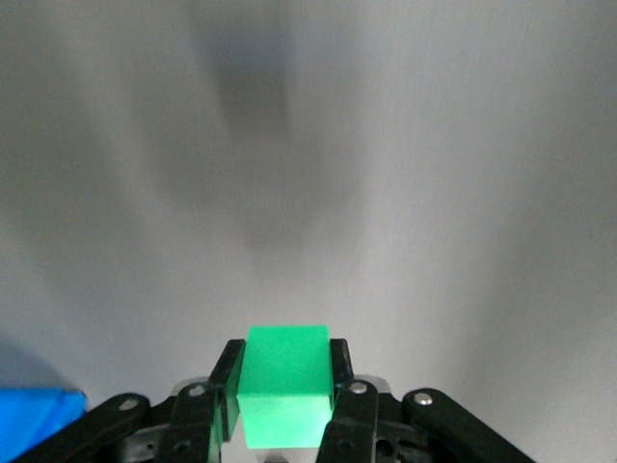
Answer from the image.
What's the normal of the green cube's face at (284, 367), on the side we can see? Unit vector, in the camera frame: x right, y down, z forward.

[-0.10, -0.85, -0.51]

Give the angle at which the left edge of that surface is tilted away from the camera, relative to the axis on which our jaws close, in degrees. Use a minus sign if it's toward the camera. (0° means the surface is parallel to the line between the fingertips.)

5

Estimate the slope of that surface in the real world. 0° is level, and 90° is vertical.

86 degrees

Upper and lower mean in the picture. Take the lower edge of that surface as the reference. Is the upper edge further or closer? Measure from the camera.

Further

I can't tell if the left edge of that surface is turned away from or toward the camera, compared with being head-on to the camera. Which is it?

Away from the camera

